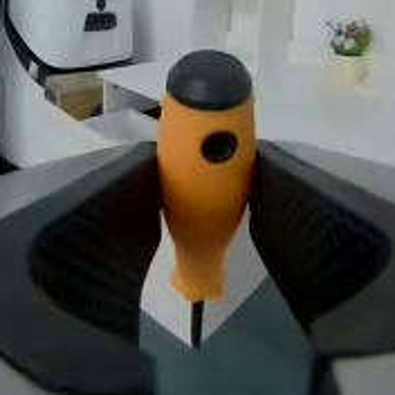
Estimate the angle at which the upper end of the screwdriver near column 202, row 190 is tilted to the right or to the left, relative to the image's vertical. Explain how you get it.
Ends: upper column 211, row 50; lower column 191, row 346
Result: Right by 4°
